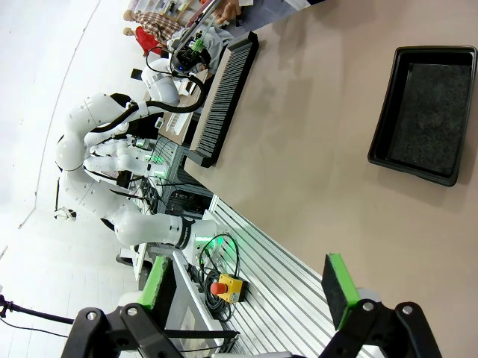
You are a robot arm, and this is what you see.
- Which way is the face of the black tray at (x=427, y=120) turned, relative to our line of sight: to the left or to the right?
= To the left.
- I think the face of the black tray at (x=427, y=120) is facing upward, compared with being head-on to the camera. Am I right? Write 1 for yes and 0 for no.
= 1
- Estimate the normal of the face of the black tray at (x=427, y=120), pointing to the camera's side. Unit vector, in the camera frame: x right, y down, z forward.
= x=-0.85, y=-0.27, z=-0.45
